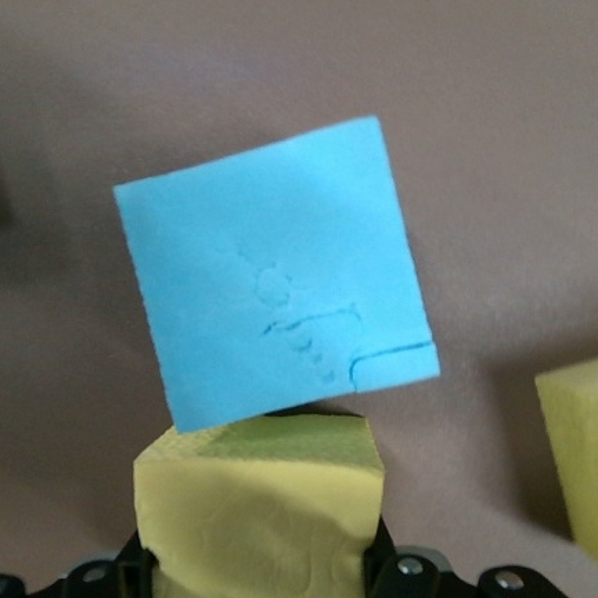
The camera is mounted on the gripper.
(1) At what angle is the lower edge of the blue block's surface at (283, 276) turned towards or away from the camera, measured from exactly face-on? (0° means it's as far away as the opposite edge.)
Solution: 2° towards
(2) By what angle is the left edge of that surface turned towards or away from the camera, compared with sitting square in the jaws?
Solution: 3° away
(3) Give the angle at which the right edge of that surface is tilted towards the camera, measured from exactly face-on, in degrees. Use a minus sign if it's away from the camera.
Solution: 5
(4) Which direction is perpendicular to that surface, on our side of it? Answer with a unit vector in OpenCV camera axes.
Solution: [-0.05, 0.00, -1.00]
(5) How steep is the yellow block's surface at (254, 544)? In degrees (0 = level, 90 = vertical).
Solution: 3°
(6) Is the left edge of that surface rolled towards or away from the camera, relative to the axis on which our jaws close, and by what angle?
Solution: 0°
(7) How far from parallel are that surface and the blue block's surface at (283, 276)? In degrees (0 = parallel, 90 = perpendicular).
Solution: 3°
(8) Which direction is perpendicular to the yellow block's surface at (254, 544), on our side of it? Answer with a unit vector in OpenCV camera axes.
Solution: [0.00, -0.01, -1.00]
